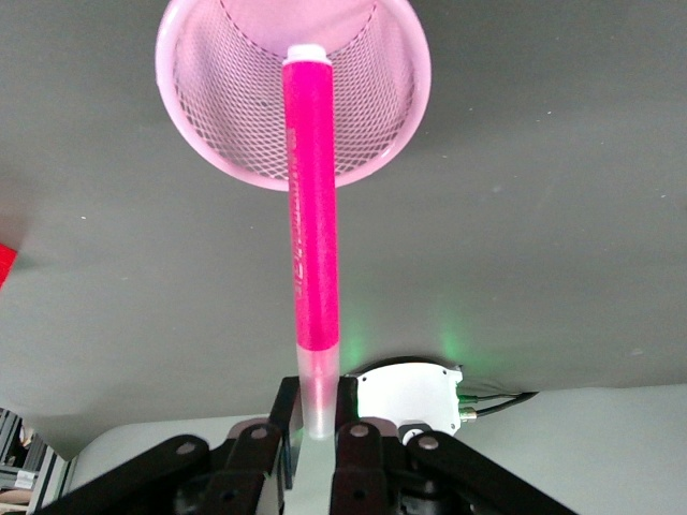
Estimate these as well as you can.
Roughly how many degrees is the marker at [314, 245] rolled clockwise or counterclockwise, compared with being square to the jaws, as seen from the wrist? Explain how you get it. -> Ends: lower [324, 438]; upper [304, 44]
Axis, upper to lower (right, down, forward): x=0.02, y=0.94, z=0.35
Fingers: x=0.01, y=-0.08, z=1.00
Result: 0°
